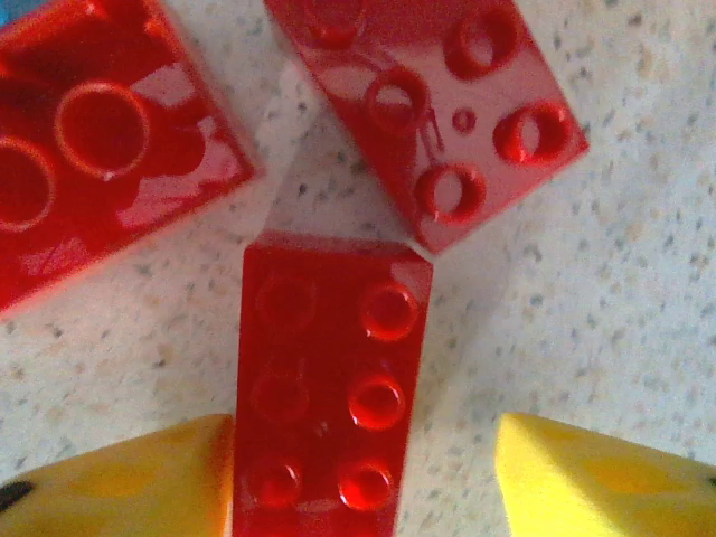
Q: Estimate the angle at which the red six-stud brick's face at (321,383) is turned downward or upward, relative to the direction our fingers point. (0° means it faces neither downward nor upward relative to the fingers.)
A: 14° up
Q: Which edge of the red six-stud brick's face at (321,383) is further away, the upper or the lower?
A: lower
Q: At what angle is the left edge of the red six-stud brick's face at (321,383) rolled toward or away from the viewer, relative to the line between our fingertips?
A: 4° toward
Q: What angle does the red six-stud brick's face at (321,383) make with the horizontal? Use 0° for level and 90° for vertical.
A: 2°
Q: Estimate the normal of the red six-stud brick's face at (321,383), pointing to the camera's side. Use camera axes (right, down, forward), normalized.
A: x=0.05, y=0.21, z=-0.98
